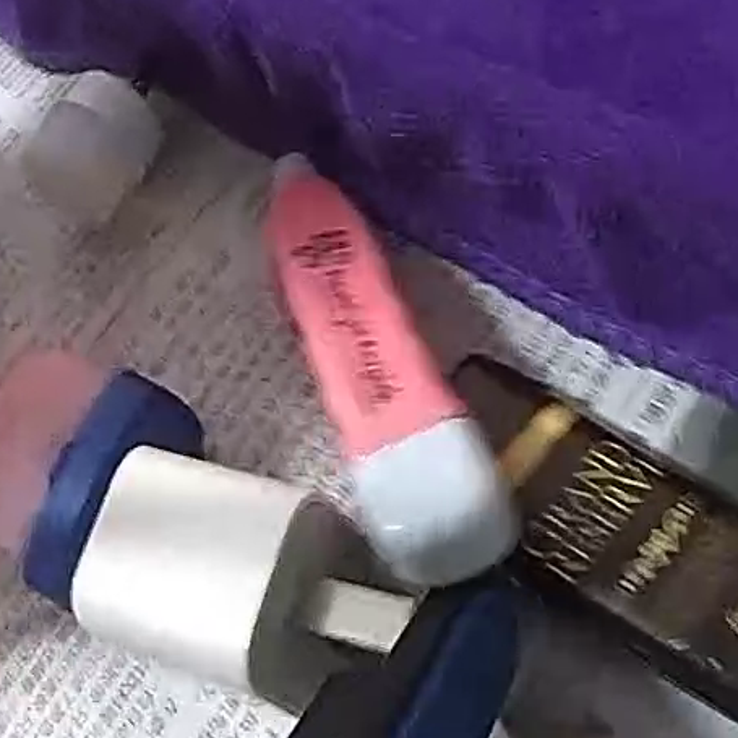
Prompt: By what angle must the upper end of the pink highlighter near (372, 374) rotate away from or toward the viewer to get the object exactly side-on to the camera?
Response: turn it toward the viewer by 49 degrees

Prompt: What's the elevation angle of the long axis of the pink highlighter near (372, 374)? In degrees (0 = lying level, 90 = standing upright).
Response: 9 degrees

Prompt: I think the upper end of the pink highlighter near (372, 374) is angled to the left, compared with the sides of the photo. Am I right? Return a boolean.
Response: true

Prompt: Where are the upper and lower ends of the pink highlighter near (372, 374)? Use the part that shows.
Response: (289, 165) and (467, 577)

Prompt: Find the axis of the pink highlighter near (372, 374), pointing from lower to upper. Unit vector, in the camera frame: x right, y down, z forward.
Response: [-0.28, -0.63, 0.72]

